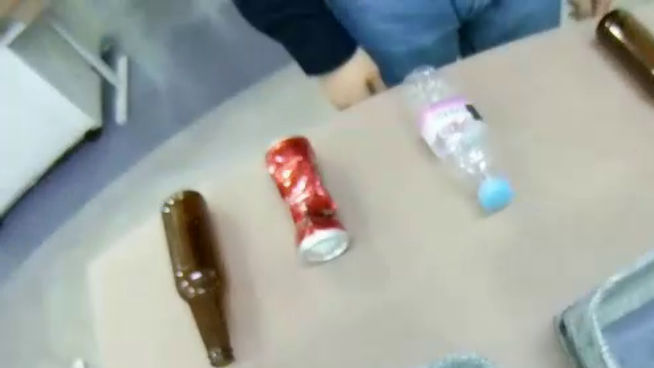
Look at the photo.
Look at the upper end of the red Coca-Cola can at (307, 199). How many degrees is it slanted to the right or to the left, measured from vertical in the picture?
left by 22°
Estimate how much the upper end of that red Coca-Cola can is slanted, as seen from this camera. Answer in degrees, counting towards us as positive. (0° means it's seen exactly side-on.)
-30
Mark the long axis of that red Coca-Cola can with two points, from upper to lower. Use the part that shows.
(283, 139) and (331, 259)
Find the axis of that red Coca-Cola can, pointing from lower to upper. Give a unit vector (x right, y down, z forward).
[-0.34, -0.80, 0.50]
